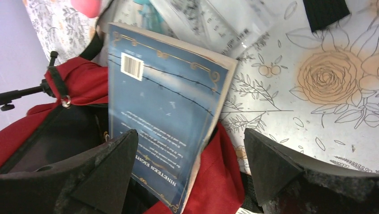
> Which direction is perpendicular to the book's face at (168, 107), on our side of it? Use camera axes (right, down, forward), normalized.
(-0.52, 0.32, -0.79)
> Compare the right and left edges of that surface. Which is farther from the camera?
Left.
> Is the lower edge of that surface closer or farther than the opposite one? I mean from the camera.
Farther.
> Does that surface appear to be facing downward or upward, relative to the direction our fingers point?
Up.
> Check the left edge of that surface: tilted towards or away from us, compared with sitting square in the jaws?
Away.
